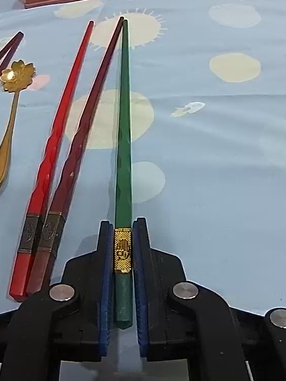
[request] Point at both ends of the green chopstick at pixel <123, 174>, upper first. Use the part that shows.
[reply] <125, 20> and <122, 328>
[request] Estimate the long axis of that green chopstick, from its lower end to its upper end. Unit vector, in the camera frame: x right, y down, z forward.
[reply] (-0.03, -0.79, 0.61)
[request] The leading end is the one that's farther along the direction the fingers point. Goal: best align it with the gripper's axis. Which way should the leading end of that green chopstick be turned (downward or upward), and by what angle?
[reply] turn it 31 deg downward
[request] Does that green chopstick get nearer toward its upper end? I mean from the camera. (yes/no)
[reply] no
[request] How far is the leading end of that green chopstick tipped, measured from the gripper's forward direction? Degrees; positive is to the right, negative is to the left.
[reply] 0
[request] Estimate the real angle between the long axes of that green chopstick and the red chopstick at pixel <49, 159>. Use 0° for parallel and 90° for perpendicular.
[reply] 4 deg
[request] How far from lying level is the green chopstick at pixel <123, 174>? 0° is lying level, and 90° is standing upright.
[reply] 3 deg
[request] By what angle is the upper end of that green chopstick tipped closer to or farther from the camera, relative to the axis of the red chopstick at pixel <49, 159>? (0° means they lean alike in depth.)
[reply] 3 deg farther from the camera
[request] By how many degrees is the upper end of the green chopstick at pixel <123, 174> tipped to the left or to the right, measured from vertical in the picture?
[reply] 0 deg
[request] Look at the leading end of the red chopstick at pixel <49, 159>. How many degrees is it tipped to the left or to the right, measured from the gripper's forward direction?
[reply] 4 deg to the right
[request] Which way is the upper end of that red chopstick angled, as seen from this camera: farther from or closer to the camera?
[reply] farther from the camera
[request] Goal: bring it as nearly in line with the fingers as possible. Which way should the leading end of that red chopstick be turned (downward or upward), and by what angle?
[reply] turn it 34 deg downward
